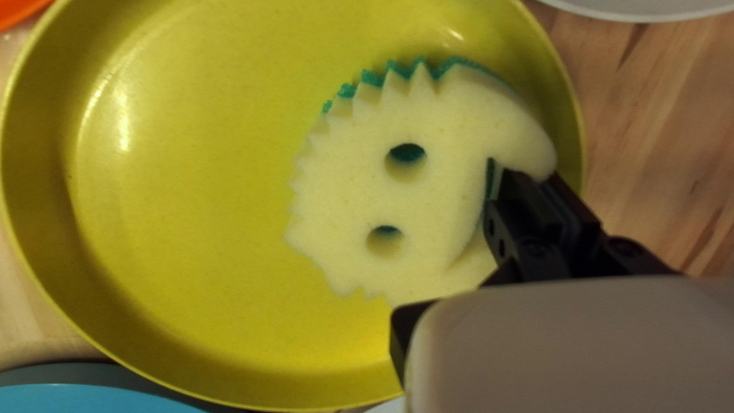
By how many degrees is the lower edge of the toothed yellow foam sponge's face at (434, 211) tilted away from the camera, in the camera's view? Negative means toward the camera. 26
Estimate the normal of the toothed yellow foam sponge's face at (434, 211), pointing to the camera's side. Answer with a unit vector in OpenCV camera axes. [-0.01, 0.43, -0.90]
